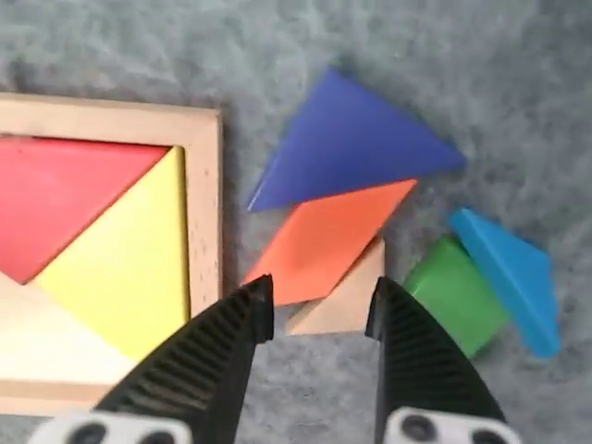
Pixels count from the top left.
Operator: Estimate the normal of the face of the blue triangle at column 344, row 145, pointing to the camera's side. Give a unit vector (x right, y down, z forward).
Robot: (0.00, 0.46, -0.89)
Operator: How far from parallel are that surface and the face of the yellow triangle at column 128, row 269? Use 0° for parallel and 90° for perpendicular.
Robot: 2 degrees
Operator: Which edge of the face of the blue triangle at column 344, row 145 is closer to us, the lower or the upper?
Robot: upper
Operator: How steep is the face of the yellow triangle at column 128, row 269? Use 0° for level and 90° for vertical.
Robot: 1 degree
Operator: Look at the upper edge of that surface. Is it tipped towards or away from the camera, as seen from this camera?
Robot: towards
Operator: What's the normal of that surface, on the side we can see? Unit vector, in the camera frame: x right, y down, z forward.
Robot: (-0.01, 0.43, -0.90)
